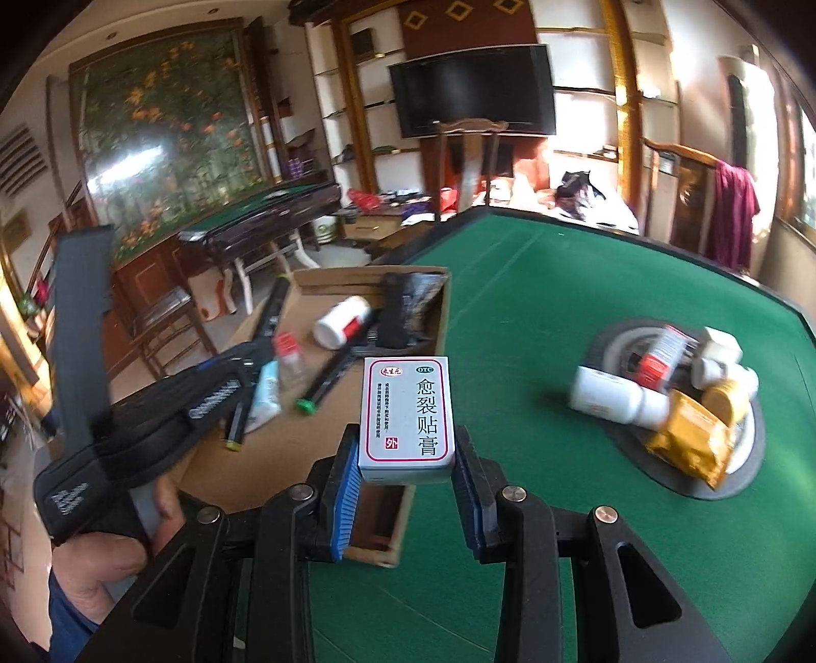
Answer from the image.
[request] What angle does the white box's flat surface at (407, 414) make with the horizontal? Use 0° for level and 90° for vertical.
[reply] 12°
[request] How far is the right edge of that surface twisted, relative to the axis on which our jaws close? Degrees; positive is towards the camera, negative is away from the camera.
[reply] 3
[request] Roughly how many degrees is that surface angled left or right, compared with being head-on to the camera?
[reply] 2° left
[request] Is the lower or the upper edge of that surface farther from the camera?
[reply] Upper
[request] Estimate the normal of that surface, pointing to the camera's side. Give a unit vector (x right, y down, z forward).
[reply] (-0.03, -0.68, -0.73)
